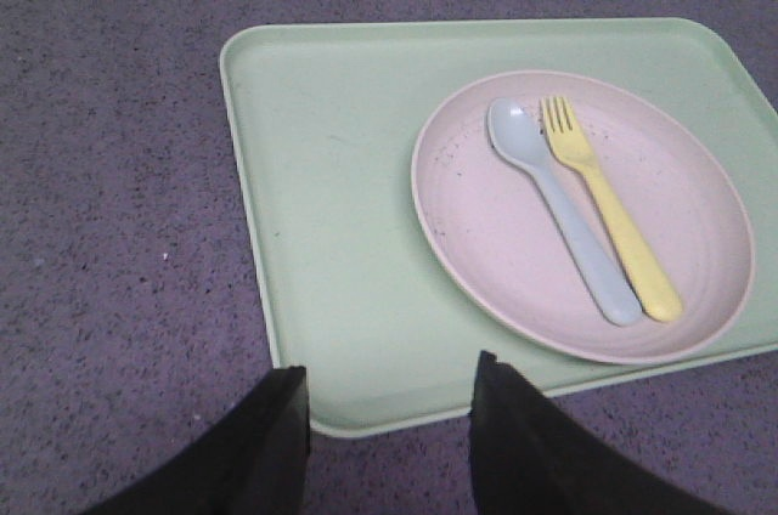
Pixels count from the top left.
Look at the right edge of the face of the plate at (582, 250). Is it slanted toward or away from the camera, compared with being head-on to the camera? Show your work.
Normal (right, down, forward): (0.08, -0.49, -0.87)
Result: Away from the camera.
